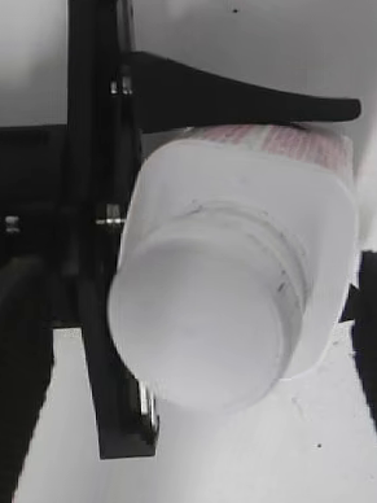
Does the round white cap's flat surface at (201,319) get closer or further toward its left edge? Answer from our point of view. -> Further
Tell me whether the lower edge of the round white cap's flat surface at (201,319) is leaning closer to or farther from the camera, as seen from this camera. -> Farther
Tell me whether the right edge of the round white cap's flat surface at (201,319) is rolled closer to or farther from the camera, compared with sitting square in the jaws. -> Closer
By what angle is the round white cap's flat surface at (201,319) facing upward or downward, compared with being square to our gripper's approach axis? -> Up by 14°
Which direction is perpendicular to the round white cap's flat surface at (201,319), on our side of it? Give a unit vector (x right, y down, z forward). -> x=-0.25, y=0.29, z=-0.92
